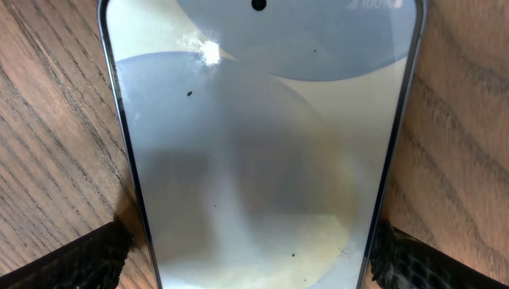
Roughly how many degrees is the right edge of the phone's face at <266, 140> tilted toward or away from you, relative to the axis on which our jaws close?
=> 0 degrees
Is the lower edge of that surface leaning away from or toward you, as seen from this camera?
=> Away from me
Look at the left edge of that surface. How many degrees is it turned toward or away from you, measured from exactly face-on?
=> 3 degrees toward me
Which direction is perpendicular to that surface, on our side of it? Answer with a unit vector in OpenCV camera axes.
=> x=0.01, y=0.38, z=-0.93
